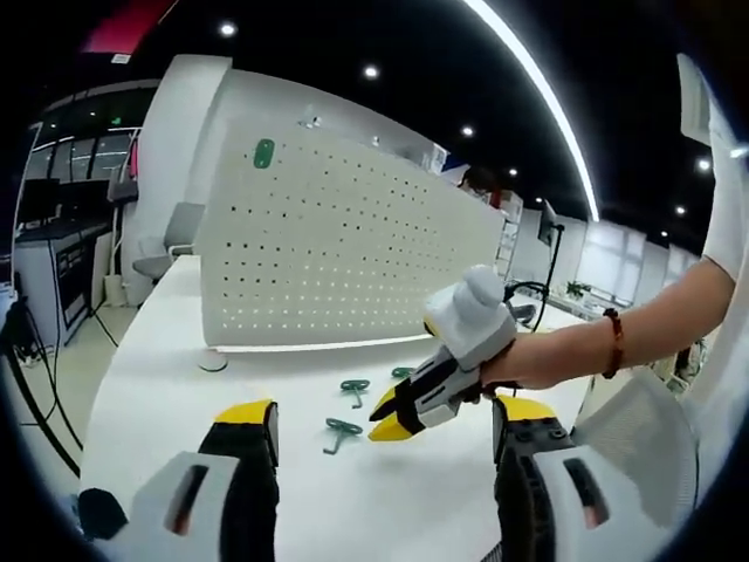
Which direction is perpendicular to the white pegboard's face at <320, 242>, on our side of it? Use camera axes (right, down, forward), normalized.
(0.52, 0.30, -0.80)

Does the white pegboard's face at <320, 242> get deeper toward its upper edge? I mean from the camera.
No

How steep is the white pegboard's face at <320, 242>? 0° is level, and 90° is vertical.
90°

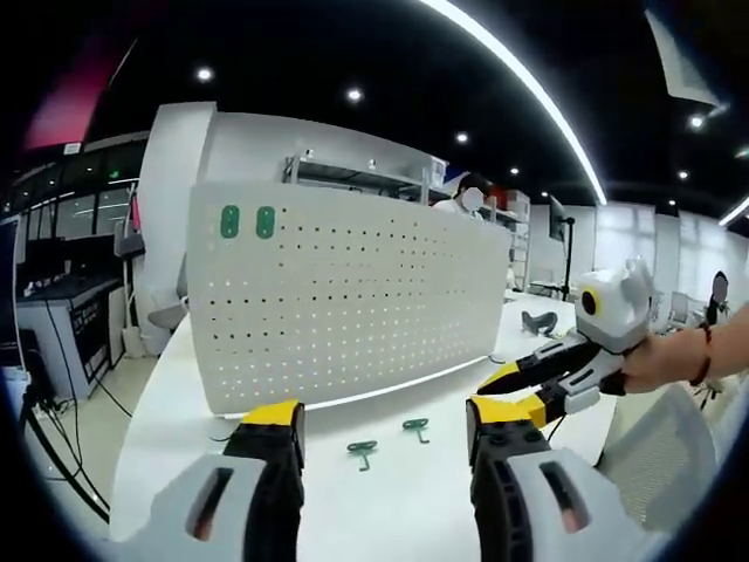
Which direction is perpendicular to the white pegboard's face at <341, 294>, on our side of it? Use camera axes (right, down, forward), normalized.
(0.49, 0.16, -0.86)

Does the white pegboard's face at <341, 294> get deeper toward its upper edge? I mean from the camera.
No

